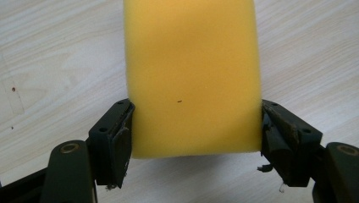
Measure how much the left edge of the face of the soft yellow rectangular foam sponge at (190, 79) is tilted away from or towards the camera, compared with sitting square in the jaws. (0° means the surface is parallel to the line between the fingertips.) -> 2° away from the camera
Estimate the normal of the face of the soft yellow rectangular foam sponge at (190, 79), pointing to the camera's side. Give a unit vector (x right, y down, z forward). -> x=-0.04, y=-0.04, z=-1.00
